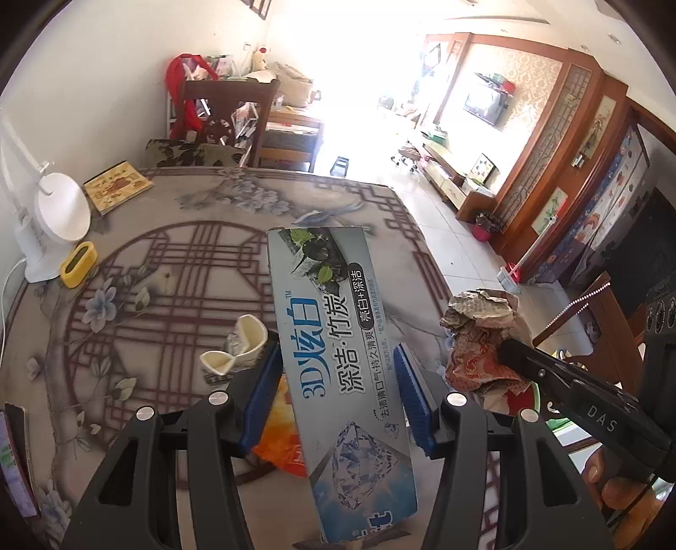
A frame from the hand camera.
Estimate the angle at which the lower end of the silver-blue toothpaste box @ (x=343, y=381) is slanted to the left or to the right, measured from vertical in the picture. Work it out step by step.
Ends: lower (x=378, y=535); upper (x=311, y=221)
Result: Right by 12°
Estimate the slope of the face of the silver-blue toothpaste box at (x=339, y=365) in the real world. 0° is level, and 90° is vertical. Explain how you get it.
Normal (right, down, forward): [0.28, -0.38, -0.88]
Up: [0.25, -0.66, -0.71]
Result: 19°
